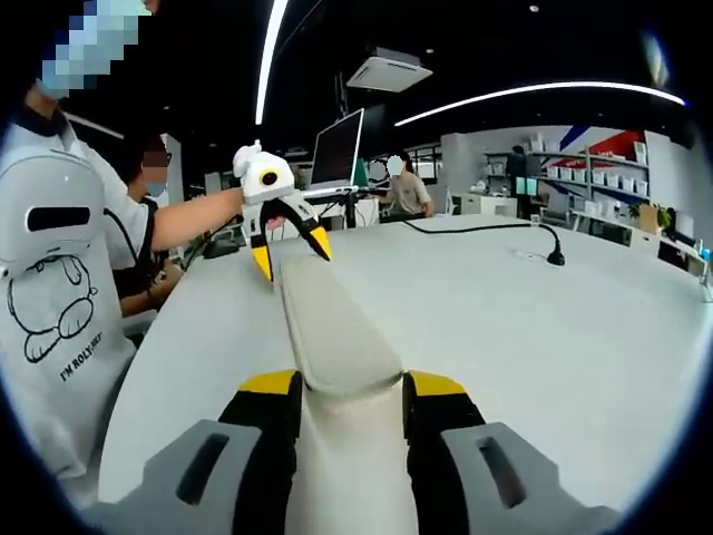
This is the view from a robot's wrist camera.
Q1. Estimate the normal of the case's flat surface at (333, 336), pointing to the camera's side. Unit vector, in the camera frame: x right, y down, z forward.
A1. x=-0.03, y=-0.93, z=-0.36

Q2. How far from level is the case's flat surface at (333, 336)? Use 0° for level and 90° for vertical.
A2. 2°

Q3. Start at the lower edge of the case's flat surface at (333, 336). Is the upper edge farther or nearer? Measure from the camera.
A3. farther

